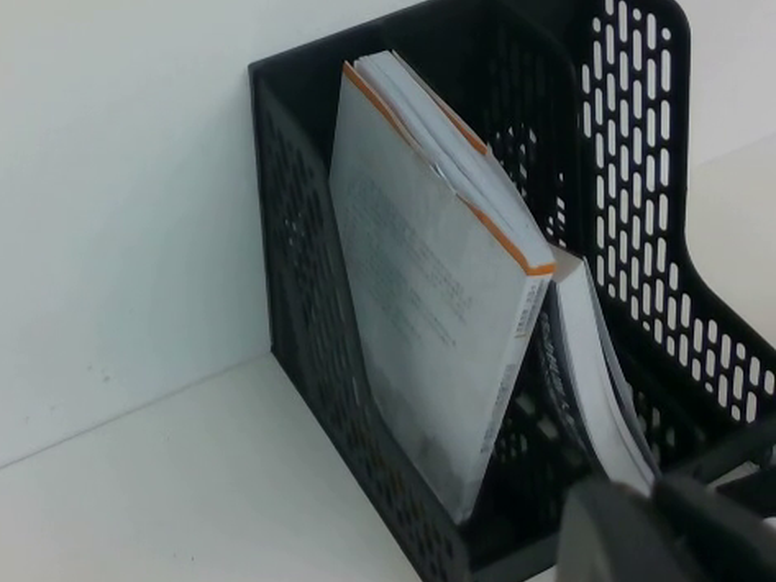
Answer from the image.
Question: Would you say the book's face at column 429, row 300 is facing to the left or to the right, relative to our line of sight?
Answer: To the left

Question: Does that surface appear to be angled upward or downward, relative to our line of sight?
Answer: Downward

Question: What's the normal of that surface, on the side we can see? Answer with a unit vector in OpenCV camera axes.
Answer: [-0.86, 0.31, -0.41]

